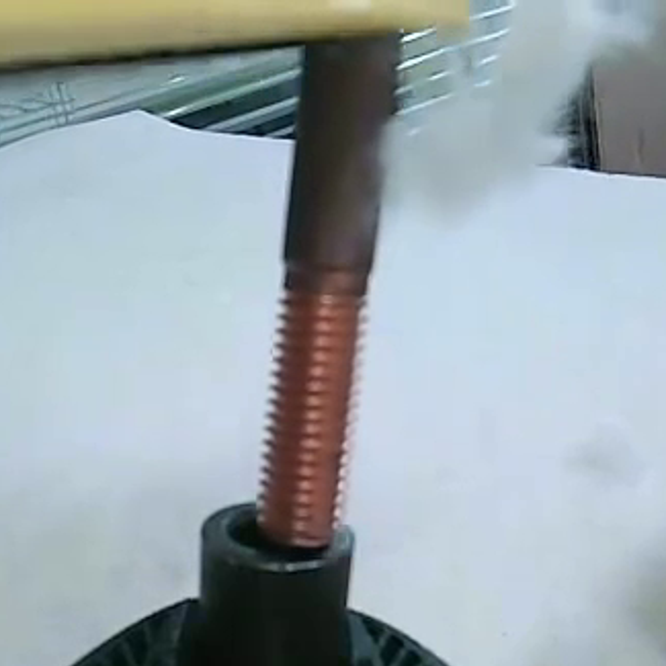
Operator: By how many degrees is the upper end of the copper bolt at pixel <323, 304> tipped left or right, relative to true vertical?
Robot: 13 deg right
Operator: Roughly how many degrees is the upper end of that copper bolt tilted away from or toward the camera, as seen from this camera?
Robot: 14 deg toward
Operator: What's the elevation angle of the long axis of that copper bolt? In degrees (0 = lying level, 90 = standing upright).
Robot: 74 deg
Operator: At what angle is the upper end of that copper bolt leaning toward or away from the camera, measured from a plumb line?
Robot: 9 deg away
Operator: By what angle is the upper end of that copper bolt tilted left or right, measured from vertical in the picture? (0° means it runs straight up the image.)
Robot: 7 deg right
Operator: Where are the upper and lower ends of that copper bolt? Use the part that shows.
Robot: <354, 31> and <294, 547>
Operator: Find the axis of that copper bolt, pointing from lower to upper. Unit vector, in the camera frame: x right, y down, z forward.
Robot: [0.12, -0.96, -0.25]
